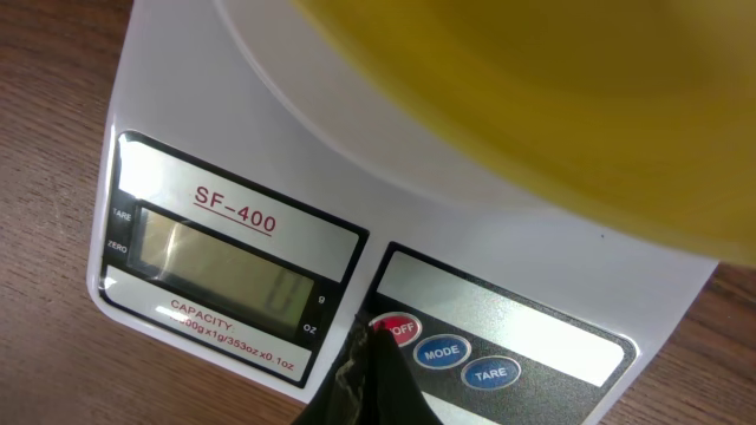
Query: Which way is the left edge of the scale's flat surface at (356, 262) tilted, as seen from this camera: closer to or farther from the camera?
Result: farther
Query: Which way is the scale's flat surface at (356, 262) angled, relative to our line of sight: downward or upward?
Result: down
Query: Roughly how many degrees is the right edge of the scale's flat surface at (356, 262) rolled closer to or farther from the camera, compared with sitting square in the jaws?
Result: 8° closer
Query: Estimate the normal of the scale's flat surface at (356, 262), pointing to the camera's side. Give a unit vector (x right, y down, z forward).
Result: x=-0.14, y=0.29, z=-0.95
